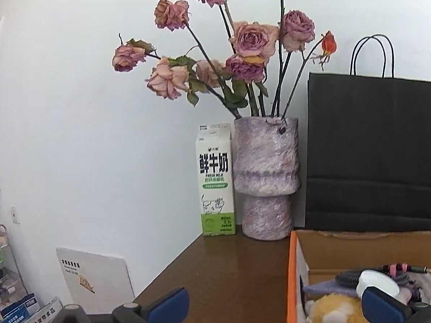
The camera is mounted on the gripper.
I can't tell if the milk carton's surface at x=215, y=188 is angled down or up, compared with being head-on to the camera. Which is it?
down
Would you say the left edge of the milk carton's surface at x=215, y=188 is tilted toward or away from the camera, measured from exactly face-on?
away from the camera
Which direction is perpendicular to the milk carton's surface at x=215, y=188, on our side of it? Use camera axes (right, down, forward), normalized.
[-0.14, 0.09, -0.99]
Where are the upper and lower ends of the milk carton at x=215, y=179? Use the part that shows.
x=213, y=123 and x=218, y=235
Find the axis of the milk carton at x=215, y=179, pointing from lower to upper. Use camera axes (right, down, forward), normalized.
[-0.04, -1.00, -0.08]
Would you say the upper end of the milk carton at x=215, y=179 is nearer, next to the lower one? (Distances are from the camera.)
yes
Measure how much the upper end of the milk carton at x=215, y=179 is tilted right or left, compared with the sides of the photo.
left by 3°
